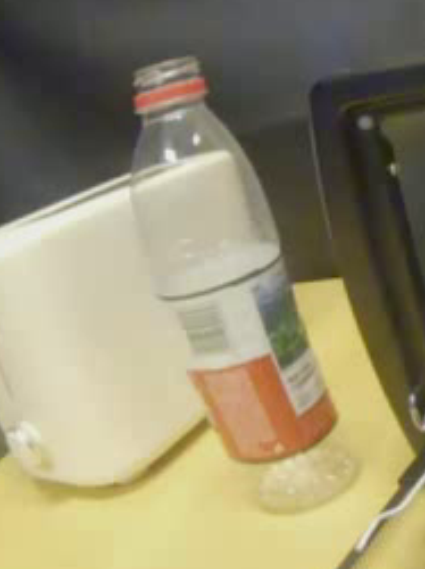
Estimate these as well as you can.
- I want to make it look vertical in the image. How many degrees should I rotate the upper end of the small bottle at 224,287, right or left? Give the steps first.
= Ends: upper 172,59; lower 314,505
Result: turn it 18 degrees right
